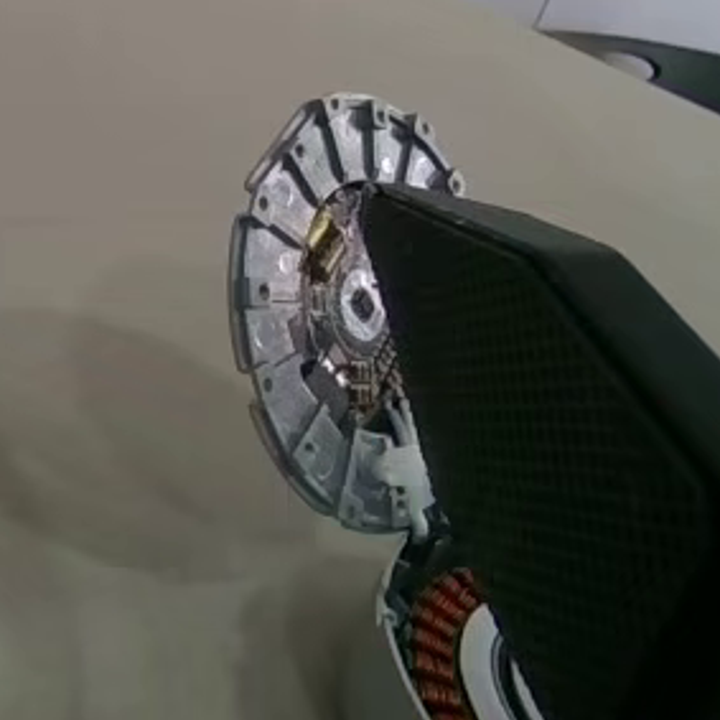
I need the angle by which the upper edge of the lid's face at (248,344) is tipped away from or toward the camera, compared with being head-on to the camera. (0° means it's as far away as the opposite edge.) 0°
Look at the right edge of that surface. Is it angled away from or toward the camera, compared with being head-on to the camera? Away
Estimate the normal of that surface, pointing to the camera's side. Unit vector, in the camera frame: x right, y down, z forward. [0.82, -0.01, -0.57]
